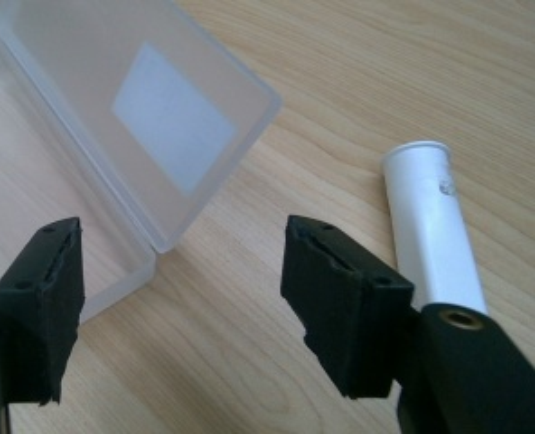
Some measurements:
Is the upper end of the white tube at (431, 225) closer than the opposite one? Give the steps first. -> Ends: upper (412, 142); lower (451, 313)
Axis, lower to upper (right, down, forward): (-0.03, -0.90, 0.43)
Result: no
